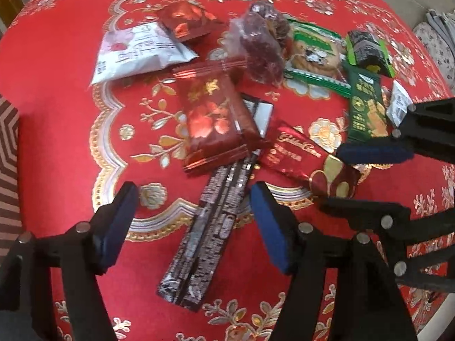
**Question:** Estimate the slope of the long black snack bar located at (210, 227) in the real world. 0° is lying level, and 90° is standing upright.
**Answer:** 0°

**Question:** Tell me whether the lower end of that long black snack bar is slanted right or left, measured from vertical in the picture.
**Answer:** left

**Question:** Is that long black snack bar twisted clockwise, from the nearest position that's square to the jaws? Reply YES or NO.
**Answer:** YES

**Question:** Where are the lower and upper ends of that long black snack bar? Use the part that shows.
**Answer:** (174, 304) and (241, 146)

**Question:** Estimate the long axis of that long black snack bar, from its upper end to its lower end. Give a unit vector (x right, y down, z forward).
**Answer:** x=-0.33, y=0.90, z=-0.29

